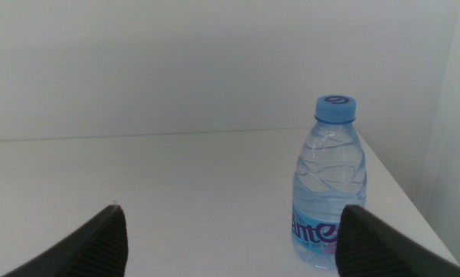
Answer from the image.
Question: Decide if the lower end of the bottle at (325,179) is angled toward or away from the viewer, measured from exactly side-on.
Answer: Away

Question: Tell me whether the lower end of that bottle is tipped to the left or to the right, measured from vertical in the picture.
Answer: Left

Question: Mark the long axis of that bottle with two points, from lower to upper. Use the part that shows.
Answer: (308,265) and (342,95)

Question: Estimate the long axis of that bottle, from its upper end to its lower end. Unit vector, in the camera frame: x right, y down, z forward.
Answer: (-0.10, 0.94, 0.32)

